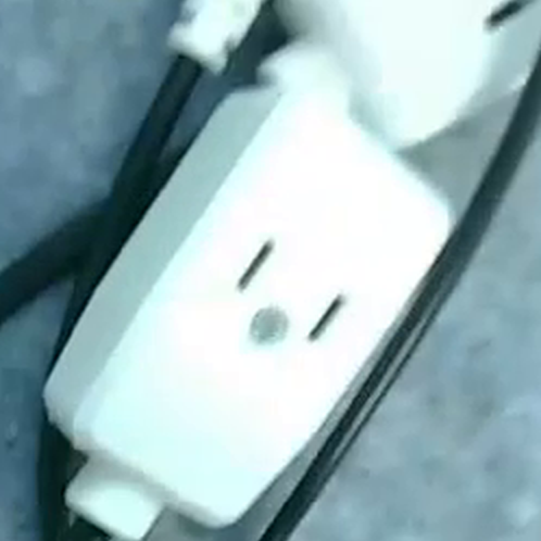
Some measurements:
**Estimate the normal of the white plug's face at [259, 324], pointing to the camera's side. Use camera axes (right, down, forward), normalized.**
[0.44, 0.15, -0.88]

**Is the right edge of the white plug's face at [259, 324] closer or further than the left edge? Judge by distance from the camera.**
Further

